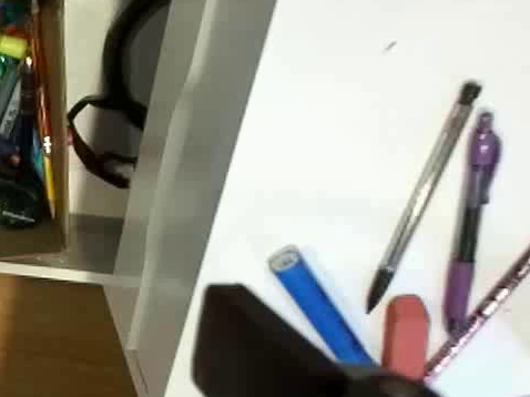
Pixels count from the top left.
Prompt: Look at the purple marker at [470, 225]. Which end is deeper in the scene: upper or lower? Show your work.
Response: Ends: lower [449, 334]; upper [492, 112]
Axis, upper to lower (right, down, forward): x=-0.05, y=0.90, z=0.43
Result: Lower.

